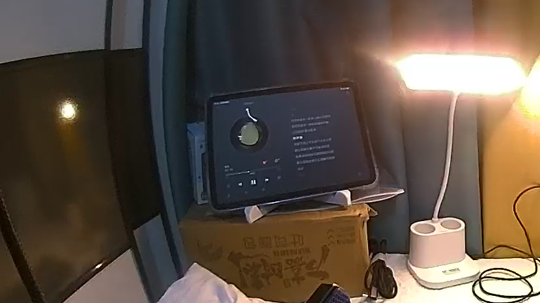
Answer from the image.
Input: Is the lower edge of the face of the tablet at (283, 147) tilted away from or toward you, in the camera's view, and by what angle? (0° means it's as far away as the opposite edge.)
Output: toward by 24°
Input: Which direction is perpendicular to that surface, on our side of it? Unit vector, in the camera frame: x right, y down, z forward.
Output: x=-0.05, y=-0.40, z=-0.92
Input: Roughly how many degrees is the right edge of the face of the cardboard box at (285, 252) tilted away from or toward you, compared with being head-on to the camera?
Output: toward by 2°
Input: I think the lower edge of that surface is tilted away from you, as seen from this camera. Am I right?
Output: yes
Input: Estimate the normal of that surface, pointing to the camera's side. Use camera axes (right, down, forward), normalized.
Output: x=-0.10, y=0.21, z=-0.97
